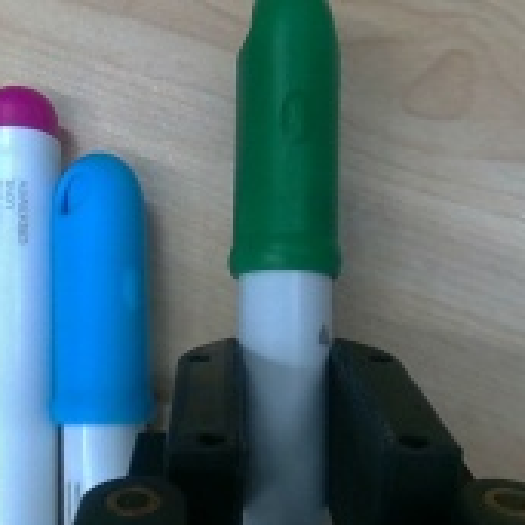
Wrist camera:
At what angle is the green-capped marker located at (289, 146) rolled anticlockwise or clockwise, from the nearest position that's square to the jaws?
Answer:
2° clockwise.
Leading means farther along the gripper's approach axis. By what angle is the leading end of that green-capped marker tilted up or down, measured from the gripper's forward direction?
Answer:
71° up.
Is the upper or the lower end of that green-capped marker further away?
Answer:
The upper end.
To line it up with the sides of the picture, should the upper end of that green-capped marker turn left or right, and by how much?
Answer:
Turn it 2° left.
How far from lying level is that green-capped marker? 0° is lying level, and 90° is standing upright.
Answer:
2°.
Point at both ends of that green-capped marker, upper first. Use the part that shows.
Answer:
(294, 1) and (285, 276)
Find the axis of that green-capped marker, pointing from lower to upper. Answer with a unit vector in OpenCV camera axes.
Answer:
x=0.03, y=-0.98, z=0.17
